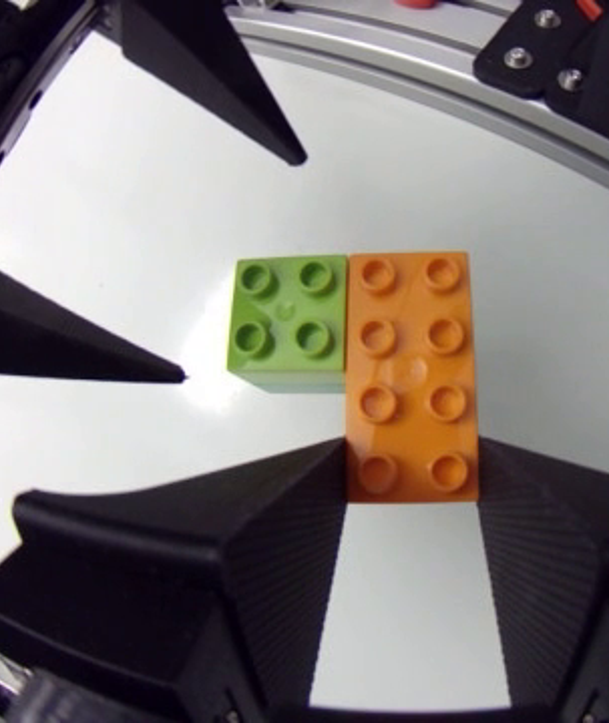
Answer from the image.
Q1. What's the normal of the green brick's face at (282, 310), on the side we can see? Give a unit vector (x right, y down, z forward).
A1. [-0.24, -0.22, -0.95]

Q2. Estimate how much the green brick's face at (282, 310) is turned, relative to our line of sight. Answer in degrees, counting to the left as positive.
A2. 17

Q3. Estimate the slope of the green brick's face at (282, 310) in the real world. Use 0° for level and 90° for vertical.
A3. 9°

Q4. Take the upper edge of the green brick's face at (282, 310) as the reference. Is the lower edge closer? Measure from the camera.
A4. Yes

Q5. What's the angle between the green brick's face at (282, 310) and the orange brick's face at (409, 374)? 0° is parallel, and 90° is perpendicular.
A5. 1°

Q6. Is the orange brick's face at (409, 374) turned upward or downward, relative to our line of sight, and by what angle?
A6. Upward by 11°

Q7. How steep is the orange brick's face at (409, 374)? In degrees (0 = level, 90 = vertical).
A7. 7°

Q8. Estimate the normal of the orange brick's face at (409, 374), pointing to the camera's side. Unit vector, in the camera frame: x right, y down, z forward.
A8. [-0.26, -0.21, -0.94]

